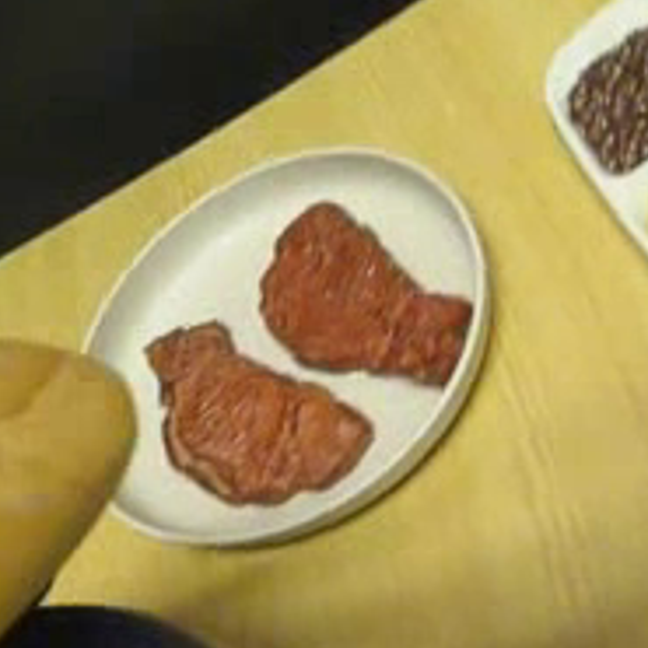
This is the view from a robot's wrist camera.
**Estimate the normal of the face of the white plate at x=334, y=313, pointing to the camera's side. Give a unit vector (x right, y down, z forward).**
x=-0.42, y=-0.50, z=-0.76

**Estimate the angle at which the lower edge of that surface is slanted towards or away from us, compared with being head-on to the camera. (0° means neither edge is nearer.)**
towards by 34°

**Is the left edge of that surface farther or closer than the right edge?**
farther

